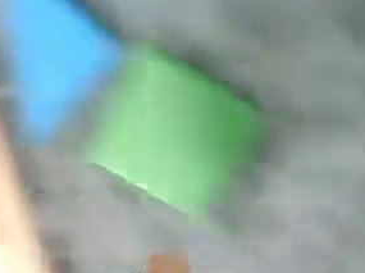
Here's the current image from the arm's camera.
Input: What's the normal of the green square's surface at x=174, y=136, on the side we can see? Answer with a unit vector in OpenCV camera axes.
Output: x=-0.21, y=0.31, z=-0.93
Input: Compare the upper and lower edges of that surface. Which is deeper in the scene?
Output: Lower.
